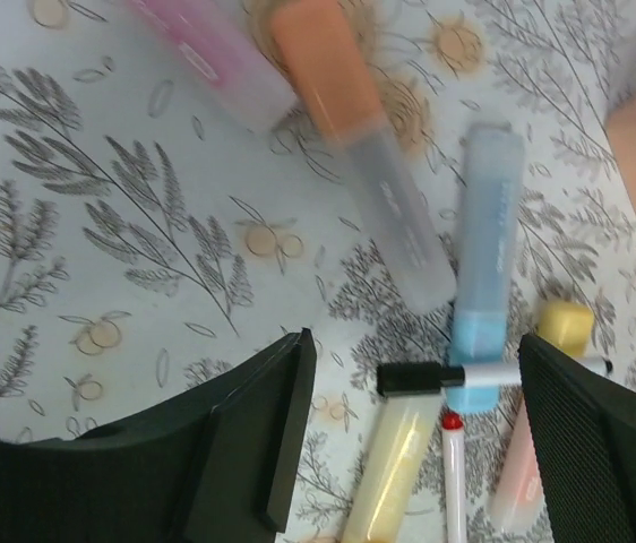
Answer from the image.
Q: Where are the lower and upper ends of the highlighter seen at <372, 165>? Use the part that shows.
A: <439, 307> and <294, 0>
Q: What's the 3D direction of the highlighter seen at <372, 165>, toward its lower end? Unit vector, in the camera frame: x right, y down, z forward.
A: (0.47, 0.84, 0.28)
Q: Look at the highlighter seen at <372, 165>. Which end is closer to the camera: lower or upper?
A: the upper end
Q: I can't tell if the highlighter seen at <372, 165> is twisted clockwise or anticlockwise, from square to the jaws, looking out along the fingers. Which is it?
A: anticlockwise
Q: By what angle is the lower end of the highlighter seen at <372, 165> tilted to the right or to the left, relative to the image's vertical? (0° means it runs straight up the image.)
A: to the right by 25 deg
